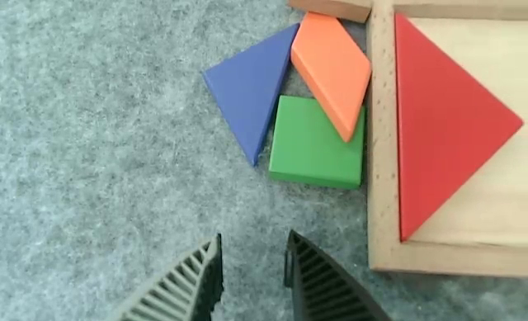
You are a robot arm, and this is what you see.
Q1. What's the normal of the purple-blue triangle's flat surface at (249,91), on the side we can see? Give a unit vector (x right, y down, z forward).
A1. [-0.03, -0.29, -0.96]

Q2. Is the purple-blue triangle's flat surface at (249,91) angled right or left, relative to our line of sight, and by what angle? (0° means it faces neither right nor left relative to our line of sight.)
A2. Left by 4 deg.

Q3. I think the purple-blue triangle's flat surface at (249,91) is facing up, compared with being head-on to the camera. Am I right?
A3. Yes.

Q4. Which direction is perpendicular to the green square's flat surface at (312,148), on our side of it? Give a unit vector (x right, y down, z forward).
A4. [0.01, -0.35, -0.94]

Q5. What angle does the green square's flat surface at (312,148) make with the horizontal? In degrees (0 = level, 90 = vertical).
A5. 4 deg.

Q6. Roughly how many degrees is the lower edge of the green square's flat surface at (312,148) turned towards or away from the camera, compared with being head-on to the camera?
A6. Towards by 22 deg.

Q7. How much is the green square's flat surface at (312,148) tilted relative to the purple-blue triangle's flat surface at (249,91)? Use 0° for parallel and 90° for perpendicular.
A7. 4 deg.

